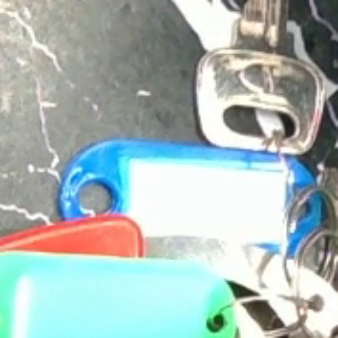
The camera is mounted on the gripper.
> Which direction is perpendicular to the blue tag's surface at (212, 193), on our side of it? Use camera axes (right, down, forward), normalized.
[0.23, -0.02, -0.97]
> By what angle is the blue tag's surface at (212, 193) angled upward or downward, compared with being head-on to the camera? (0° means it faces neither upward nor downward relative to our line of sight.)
0°
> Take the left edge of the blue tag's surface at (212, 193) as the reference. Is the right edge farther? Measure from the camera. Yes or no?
yes
